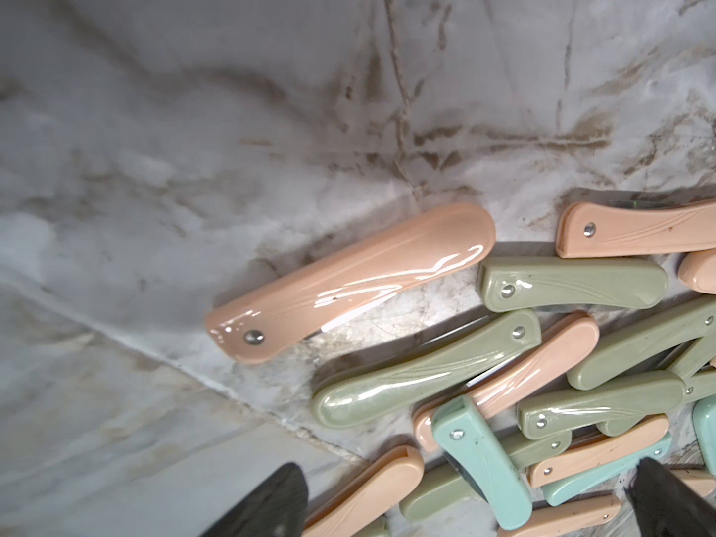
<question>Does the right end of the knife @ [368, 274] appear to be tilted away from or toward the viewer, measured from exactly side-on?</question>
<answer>Toward the viewer</answer>
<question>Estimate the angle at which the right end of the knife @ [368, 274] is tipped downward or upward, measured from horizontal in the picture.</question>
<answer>25° upward</answer>
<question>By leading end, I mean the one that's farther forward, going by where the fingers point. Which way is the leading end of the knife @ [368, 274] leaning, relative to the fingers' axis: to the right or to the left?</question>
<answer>To the right</answer>
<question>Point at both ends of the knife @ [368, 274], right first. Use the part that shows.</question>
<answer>[490, 216] and [215, 346]</answer>
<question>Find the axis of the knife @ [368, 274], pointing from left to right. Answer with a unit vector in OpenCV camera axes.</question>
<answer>x=0.89, y=-0.42, z=-0.16</answer>
